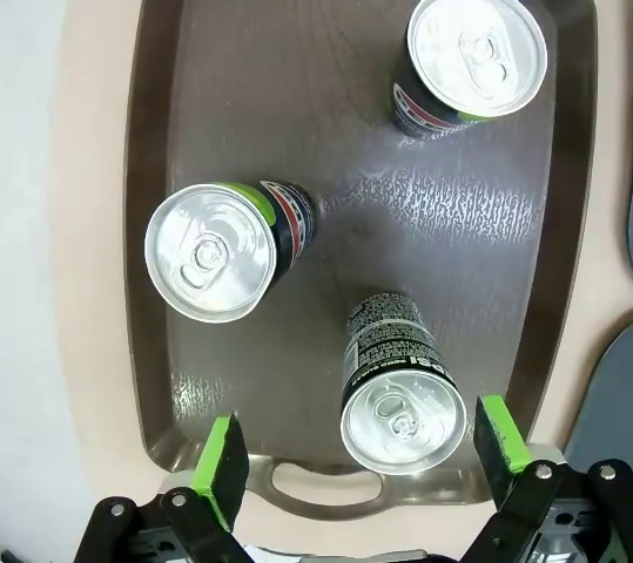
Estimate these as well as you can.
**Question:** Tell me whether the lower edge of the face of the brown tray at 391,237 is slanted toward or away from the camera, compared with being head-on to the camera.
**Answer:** away from the camera

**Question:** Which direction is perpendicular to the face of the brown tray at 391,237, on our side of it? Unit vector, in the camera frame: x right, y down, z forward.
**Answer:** [-0.09, 0.26, -0.96]

